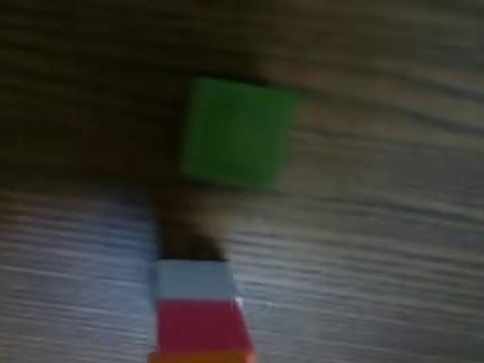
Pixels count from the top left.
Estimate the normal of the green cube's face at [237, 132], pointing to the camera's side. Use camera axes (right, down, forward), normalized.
[0.20, 0.24, -0.95]
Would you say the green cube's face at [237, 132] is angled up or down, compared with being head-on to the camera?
Down
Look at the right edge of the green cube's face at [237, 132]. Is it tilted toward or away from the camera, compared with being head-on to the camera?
Away from the camera
